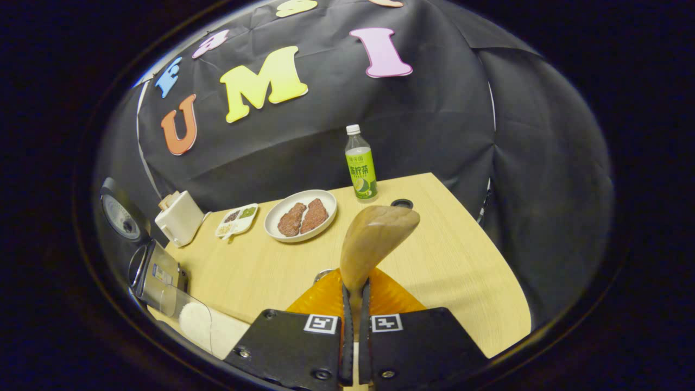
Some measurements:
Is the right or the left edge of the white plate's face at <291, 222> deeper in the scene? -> The left edge.
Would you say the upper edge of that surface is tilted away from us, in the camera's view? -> Yes.
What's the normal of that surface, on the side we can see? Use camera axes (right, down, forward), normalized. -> [-0.25, -0.79, -0.56]
